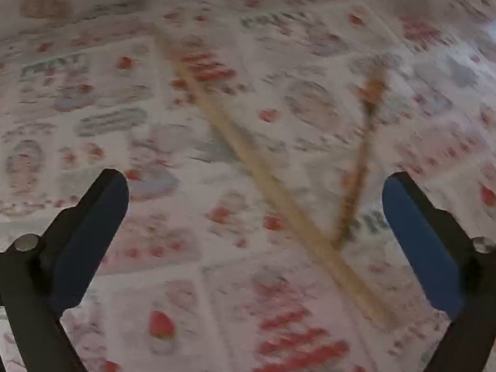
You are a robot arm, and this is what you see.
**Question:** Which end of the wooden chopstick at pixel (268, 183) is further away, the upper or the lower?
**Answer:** The upper end

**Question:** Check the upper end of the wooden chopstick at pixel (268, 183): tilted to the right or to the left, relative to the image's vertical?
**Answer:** To the left

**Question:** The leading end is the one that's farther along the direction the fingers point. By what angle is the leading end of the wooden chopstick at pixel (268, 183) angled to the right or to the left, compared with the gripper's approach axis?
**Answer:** To the left by 37°

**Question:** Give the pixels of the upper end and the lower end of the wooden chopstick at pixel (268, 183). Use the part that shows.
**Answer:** (154, 29) and (389, 327)

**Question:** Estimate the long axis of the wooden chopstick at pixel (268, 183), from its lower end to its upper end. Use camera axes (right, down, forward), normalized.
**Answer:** (-0.55, -0.75, 0.37)

